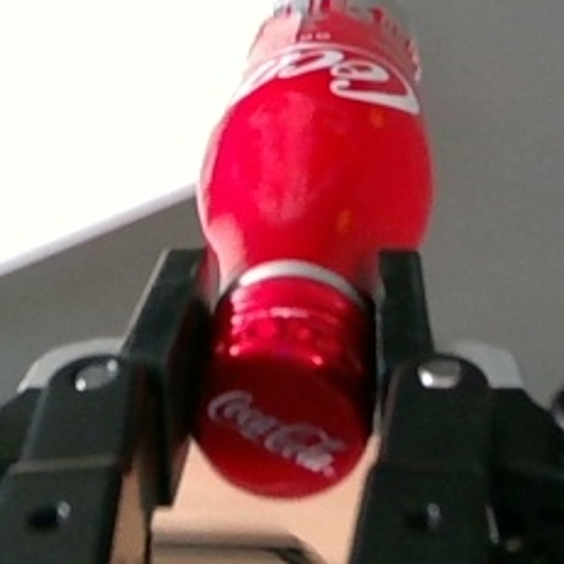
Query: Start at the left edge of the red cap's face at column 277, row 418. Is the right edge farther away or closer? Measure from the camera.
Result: closer
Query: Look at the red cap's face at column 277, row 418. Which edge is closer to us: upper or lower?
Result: upper
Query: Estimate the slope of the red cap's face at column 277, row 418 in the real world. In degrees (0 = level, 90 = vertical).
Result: 3°
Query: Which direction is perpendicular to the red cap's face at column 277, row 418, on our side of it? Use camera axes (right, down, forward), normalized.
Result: [-0.13, 0.55, -0.83]
